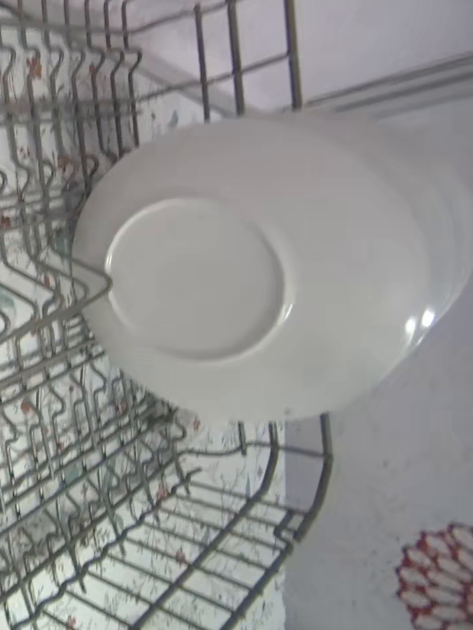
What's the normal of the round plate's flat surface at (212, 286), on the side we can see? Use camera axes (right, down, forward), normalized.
(-0.44, 0.24, -0.87)
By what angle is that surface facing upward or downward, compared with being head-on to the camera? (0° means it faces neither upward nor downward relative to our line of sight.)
Downward by 14 degrees
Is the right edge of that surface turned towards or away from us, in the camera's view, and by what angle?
Towards us by 28 degrees
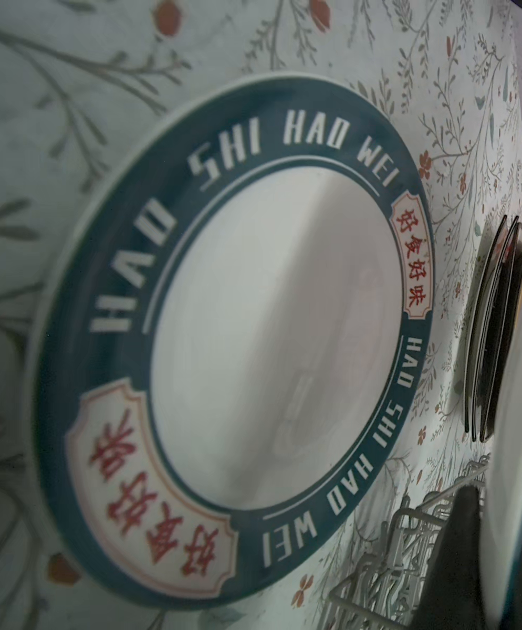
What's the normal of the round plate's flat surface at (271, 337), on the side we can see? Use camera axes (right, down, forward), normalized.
(0.67, 0.18, -0.72)
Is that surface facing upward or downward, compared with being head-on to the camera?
Downward
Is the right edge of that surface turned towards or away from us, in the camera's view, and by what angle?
Away from us by 45 degrees
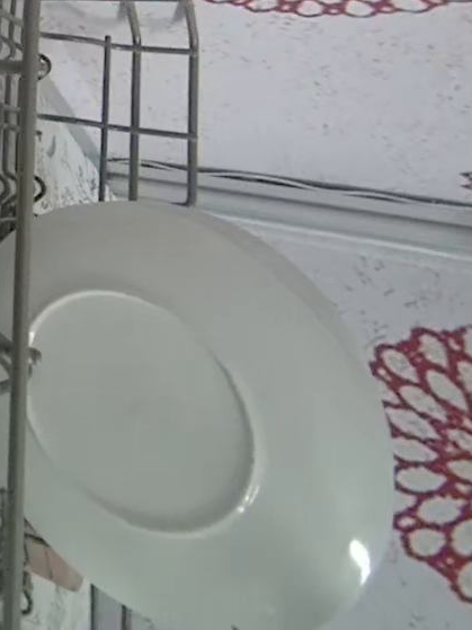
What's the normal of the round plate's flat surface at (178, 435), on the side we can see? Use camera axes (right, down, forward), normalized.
(-0.19, 0.11, -0.97)
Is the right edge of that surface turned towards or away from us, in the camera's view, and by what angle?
Towards us by 15 degrees
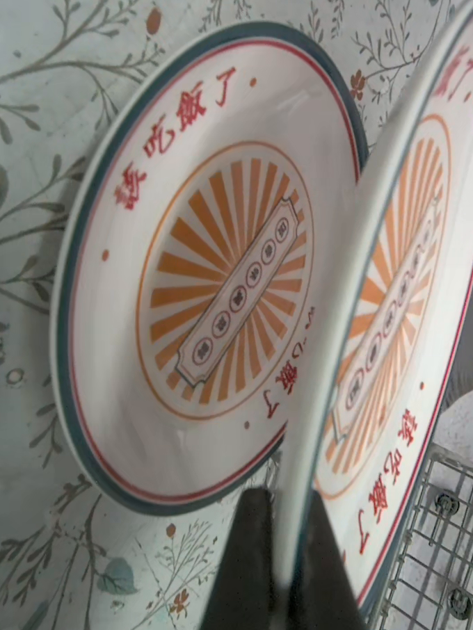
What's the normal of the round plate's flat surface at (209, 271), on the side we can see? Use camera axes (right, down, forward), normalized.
(0.76, 0.30, -0.58)
